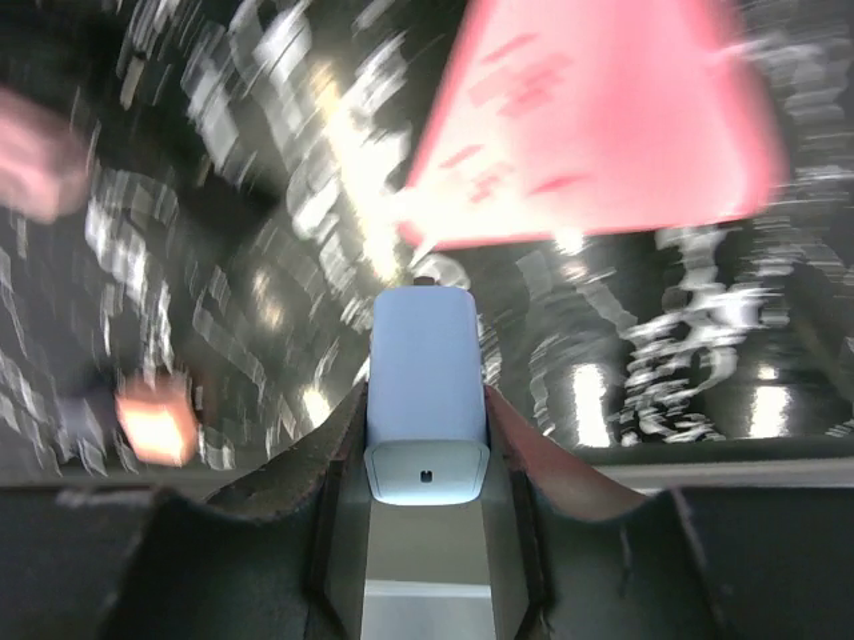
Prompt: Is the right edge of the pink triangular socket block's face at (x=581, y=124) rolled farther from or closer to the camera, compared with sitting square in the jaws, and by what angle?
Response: closer by 20 deg

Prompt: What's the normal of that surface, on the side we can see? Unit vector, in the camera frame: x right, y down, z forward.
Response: x=-0.36, y=0.46, z=-0.81

